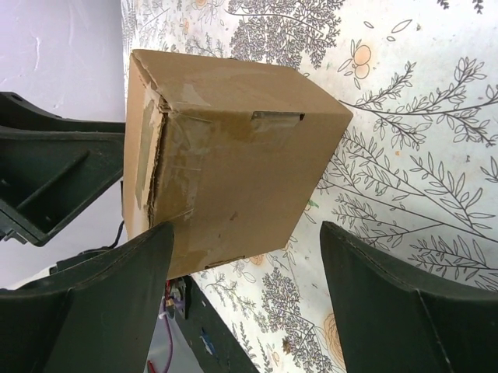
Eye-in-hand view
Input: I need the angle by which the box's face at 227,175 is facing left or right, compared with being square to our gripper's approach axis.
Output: Right by 28 deg
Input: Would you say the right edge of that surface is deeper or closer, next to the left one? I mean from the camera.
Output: Deeper
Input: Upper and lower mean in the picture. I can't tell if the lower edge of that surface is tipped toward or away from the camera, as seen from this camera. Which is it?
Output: Away
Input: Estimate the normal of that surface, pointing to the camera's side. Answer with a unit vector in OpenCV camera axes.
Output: x=0.47, y=0.65, z=-0.60
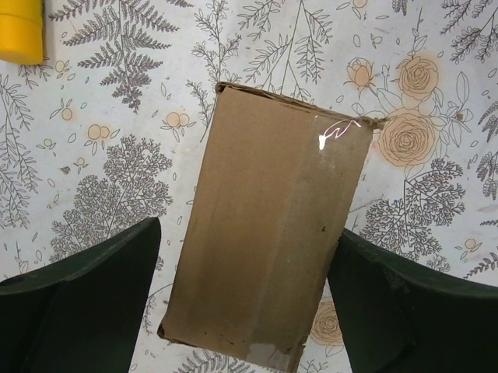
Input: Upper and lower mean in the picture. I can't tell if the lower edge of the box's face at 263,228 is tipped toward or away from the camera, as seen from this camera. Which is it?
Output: Away
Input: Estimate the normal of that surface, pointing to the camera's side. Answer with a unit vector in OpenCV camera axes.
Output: x=-0.05, y=0.11, z=-0.99
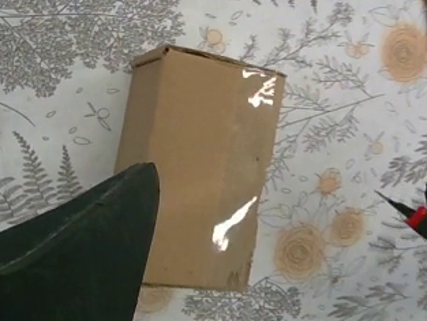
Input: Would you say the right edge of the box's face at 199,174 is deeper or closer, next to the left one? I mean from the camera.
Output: Deeper
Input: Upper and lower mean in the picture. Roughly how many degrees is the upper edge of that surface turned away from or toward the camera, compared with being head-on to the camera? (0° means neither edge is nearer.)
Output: Toward by 7 deg
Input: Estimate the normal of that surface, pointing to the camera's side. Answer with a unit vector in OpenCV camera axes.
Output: x=0.26, y=0.10, z=-0.96
